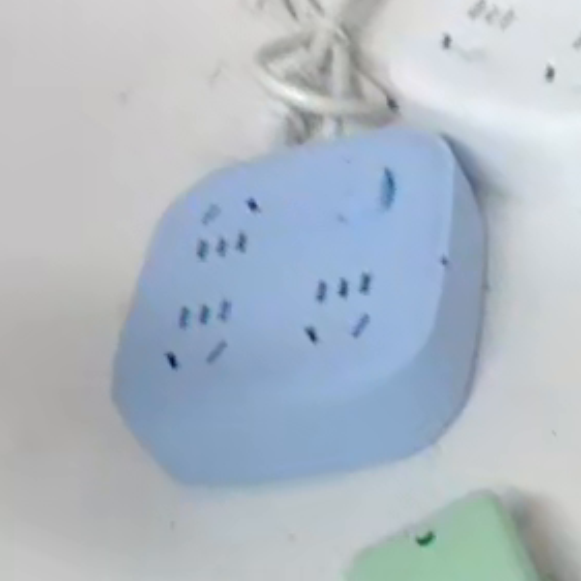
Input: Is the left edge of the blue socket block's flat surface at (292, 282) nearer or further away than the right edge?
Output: further away
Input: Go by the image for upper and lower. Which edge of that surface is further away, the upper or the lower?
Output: the upper edge
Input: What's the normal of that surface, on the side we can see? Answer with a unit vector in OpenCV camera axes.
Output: (-0.40, -0.66, -0.64)
